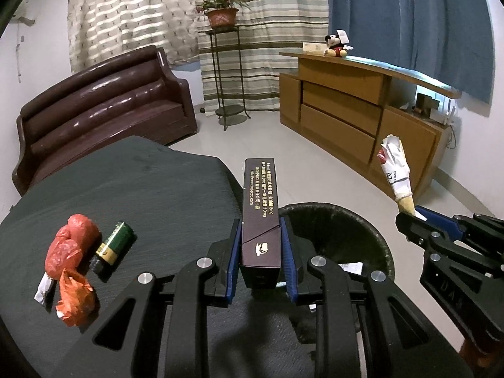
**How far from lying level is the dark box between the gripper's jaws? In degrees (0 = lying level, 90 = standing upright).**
9 degrees

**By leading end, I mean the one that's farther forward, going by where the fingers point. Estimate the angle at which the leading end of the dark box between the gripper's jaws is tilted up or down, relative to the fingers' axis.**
Up by 31 degrees

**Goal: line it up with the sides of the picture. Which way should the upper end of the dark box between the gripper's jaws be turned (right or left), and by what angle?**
Turn it right by 1 degree

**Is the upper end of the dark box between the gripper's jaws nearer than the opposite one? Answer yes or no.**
No

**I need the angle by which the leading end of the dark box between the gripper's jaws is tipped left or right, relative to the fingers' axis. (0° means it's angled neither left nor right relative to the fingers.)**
Left by 1 degree

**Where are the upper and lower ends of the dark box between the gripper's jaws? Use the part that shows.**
(259, 158) and (261, 288)

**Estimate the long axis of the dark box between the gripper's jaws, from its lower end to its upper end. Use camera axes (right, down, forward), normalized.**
x=0.01, y=-0.76, z=0.64

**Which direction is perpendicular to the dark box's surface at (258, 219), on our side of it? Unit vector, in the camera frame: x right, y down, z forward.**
x=-0.04, y=-0.66, z=-0.75

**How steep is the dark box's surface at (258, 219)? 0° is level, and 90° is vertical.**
9 degrees

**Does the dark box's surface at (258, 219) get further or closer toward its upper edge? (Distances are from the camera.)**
Further

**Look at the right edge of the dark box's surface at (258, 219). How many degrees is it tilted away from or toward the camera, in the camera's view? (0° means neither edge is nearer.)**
Toward by 1 degree

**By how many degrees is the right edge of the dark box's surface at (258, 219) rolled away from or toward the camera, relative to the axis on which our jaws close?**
Toward by 1 degree

